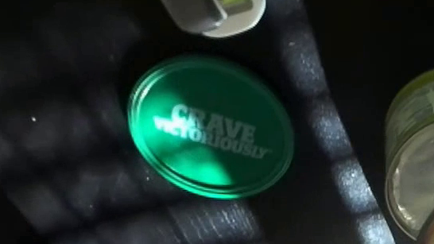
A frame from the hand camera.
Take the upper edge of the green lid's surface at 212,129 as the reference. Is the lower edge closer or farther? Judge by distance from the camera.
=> farther
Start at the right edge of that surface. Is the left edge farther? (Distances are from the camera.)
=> yes
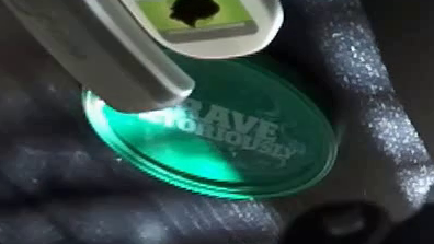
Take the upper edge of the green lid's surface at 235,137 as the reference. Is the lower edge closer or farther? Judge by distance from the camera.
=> farther
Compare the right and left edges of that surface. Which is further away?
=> left
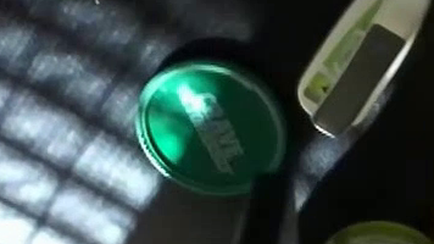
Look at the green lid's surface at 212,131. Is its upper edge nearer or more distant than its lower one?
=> nearer
